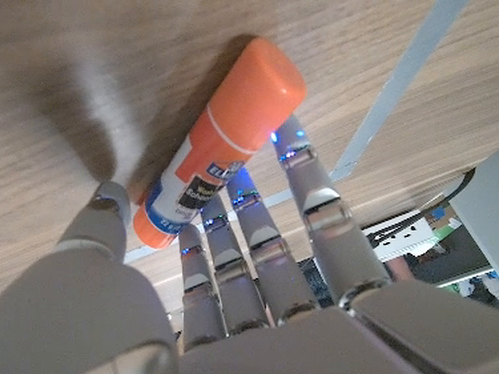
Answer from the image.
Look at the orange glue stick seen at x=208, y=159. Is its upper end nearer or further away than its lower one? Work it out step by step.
Ends: upper x=287, y=56; lower x=143, y=243
Axis, lower to upper (right, down, forward): (0.65, -0.61, -0.46)
Result: Nearer.
